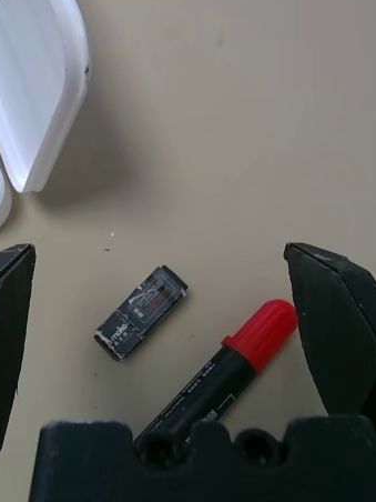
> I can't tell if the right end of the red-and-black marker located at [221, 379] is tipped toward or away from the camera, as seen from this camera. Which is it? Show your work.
Ends: right [295, 308]; left [145, 452]
Axis, left to right (right, down, forward): [0.72, -0.59, 0.36]
Result: Away from the camera.
